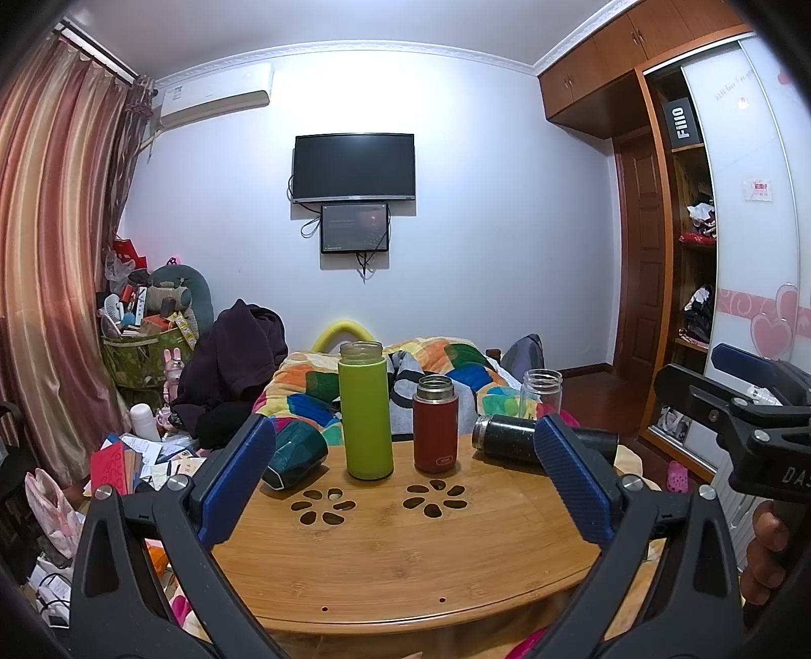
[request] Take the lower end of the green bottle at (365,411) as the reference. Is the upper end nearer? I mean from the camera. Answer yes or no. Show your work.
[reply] Ends: upper (362,341); lower (370,480)
Axis, lower to upper (right, down, forward): x=-0.01, y=-0.99, z=-0.12
Result: yes
